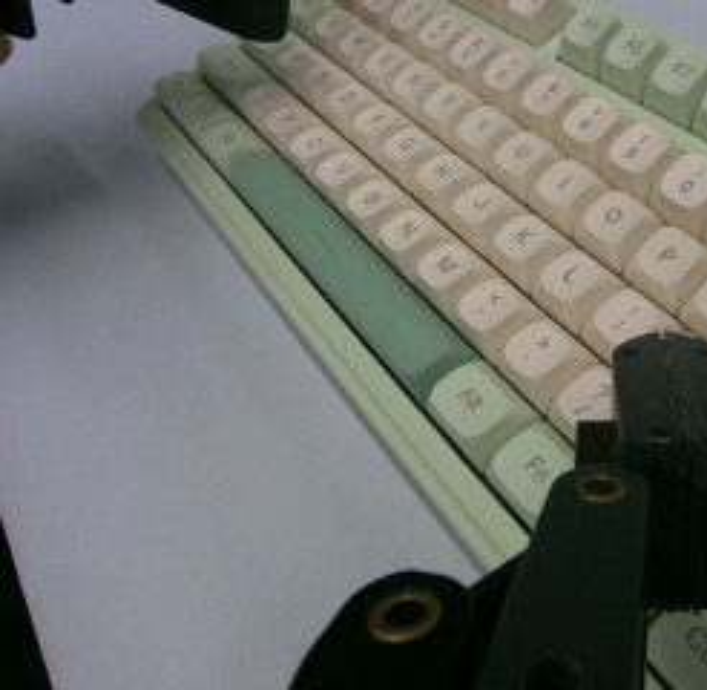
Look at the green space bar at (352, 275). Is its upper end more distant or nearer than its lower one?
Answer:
More distant.
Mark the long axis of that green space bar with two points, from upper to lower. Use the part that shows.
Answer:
(240, 154) and (450, 381)
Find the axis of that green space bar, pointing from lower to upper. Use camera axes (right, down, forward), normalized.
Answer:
(-0.45, -0.57, 0.69)
